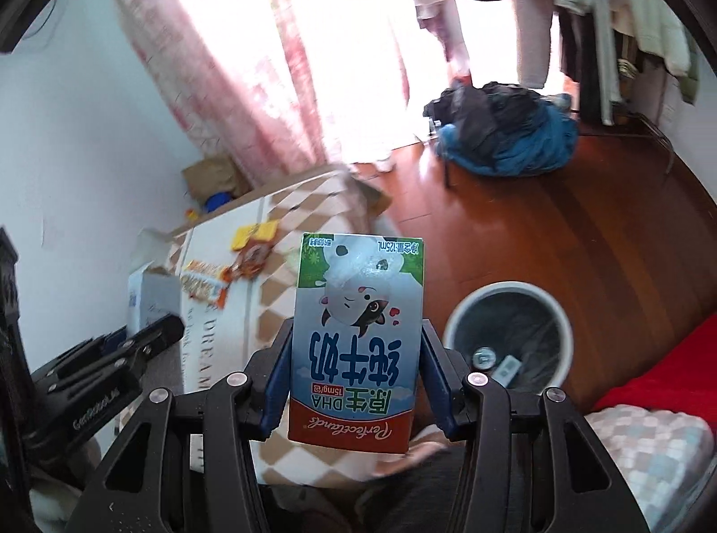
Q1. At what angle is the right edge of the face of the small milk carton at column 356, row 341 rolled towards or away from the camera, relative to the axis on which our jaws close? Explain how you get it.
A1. Normal (right, down, forward): [-0.07, -0.15, -0.99]
Line between the fingertips: [1.00, 0.00, 0.01]
Result: Towards by 5°.

